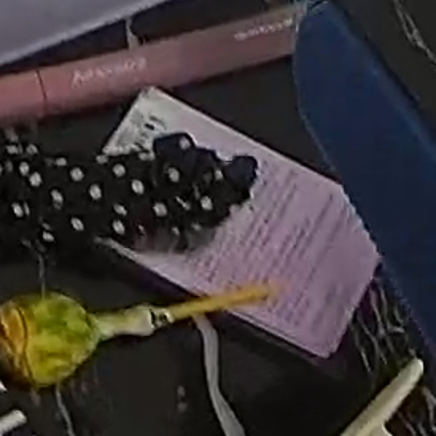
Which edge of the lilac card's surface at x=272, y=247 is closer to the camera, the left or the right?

left

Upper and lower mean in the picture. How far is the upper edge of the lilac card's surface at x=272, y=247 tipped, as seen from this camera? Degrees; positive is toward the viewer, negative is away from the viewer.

-15

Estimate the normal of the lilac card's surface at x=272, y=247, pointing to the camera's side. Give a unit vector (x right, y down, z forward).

[0.21, -0.29, -0.94]

